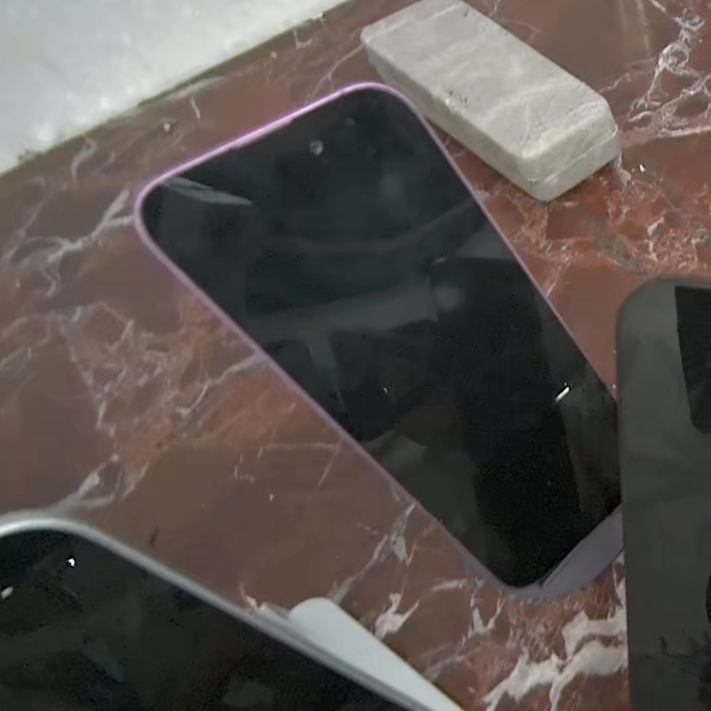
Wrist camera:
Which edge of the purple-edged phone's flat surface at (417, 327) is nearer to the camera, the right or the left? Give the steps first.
Normal (right, down, forward): x=0.11, y=0.12, z=-0.99
Result: The left edge
